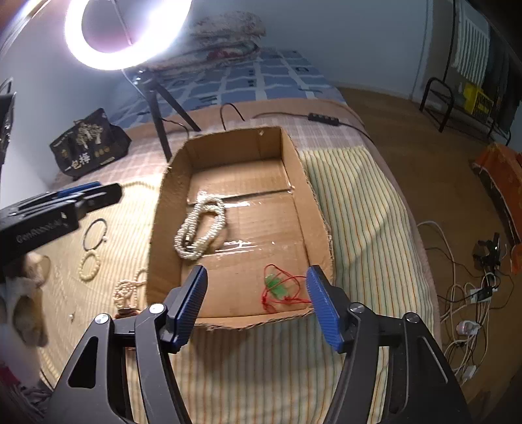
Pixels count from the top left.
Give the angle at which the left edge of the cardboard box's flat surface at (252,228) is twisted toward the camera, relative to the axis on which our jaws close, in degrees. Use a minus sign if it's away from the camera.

-5

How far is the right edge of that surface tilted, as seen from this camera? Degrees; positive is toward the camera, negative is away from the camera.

7

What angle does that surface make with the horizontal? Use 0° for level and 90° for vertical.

1 degree

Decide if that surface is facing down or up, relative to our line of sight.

up

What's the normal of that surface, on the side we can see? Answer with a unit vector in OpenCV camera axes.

(-0.07, -0.57, -0.82)

